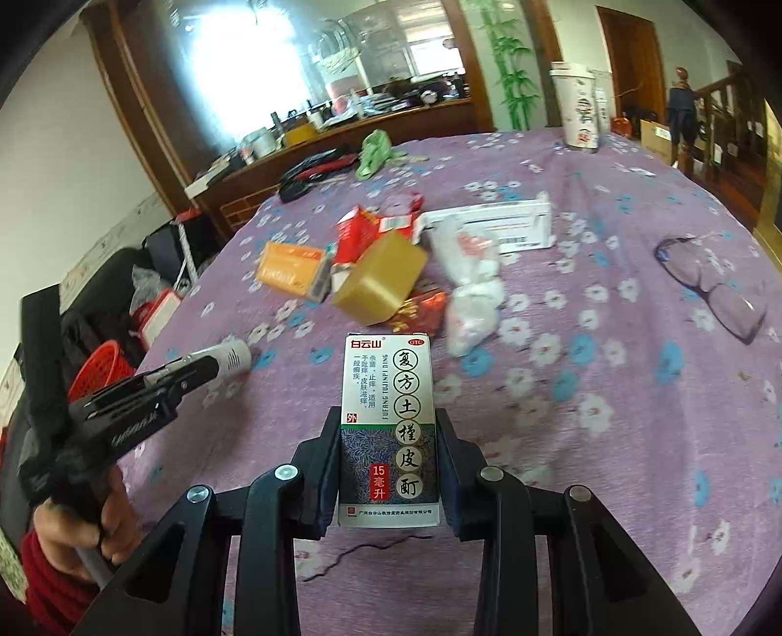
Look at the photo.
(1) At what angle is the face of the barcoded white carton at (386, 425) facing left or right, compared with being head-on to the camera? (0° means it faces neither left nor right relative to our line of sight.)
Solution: 0 degrees
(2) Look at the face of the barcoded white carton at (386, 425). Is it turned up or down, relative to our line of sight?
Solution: Up
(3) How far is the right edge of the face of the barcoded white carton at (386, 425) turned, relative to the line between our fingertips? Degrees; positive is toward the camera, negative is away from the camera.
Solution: 0
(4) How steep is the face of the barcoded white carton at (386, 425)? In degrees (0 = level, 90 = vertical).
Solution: 21 degrees
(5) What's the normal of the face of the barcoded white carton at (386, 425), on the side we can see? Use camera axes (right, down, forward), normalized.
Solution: [0.02, -0.55, -0.84]
